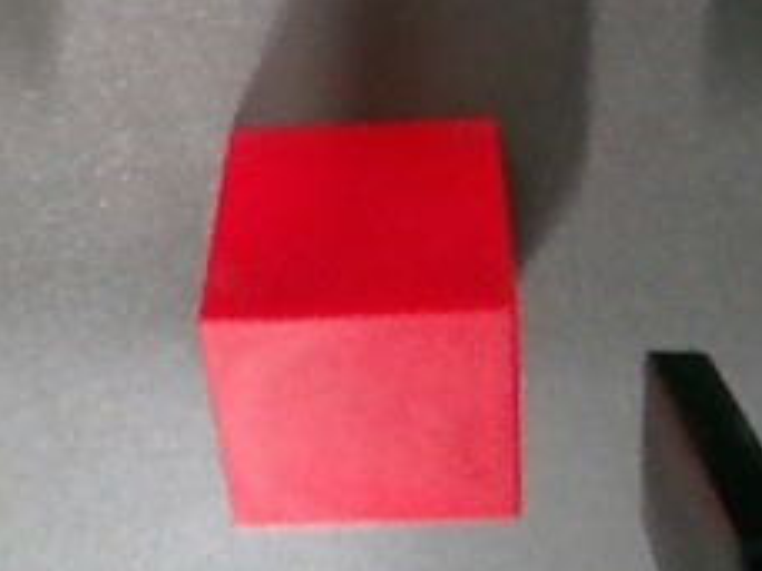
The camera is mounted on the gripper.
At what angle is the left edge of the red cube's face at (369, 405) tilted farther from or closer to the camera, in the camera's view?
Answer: 0 deg
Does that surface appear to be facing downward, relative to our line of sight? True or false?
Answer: true
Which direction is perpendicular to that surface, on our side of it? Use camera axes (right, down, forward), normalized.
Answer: (0.00, 0.64, -0.77)
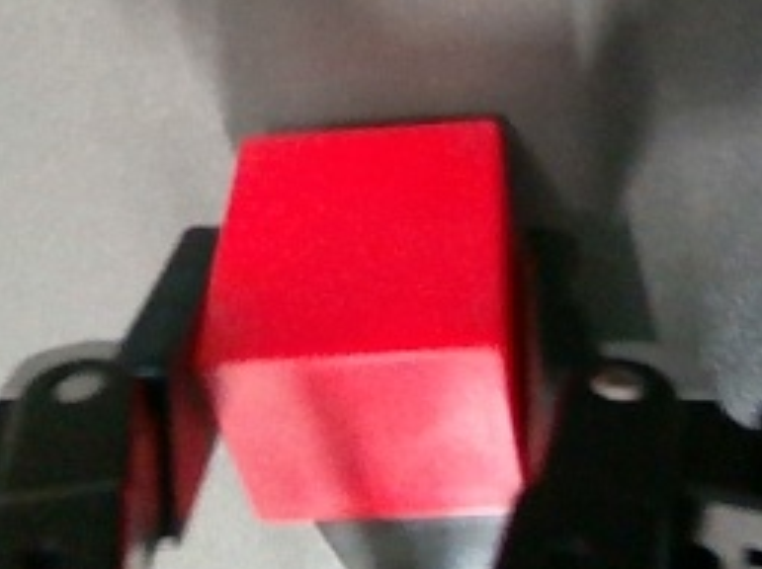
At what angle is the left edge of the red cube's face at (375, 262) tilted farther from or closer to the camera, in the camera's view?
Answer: 9 deg farther from the camera
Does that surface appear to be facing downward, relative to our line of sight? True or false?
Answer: false
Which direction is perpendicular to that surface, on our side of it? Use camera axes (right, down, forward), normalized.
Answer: (-0.13, -0.50, -0.86)
